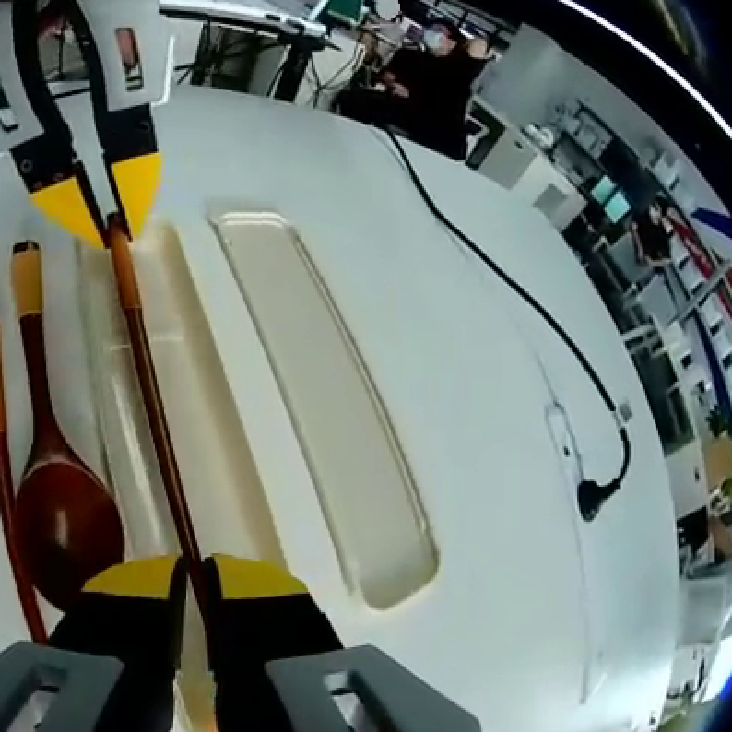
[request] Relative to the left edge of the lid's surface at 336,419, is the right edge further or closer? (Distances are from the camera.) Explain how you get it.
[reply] Normal (right, down, forward): (0.53, -0.49, -0.69)
Result: Further.
